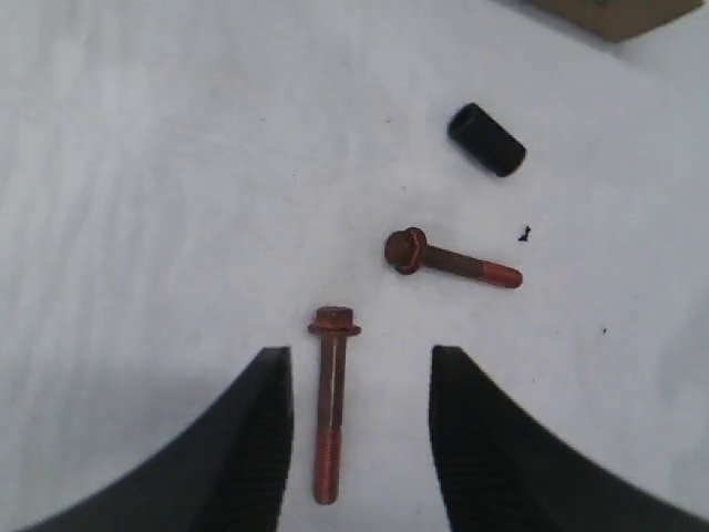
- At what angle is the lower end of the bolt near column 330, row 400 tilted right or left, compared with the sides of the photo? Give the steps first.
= Ends: lower column 326, row 503; upper column 335, row 307
Result: Left by 3°.
